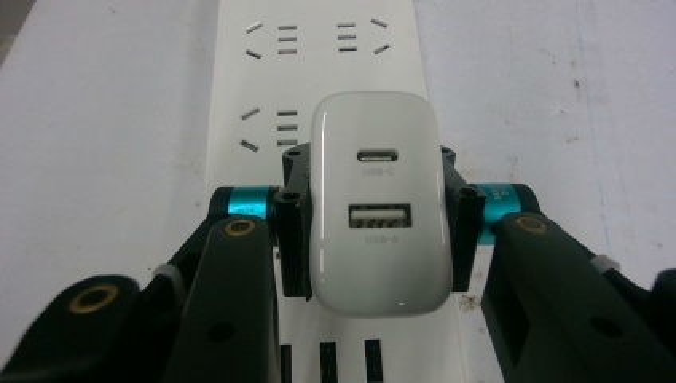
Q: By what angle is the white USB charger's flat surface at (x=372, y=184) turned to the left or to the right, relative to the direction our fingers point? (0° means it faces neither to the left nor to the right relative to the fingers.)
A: to the left by 1°
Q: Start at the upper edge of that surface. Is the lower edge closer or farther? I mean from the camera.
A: closer
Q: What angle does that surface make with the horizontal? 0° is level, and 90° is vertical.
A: 1°
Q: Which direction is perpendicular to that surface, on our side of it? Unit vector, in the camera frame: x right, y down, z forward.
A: [0.00, -0.30, -0.95]
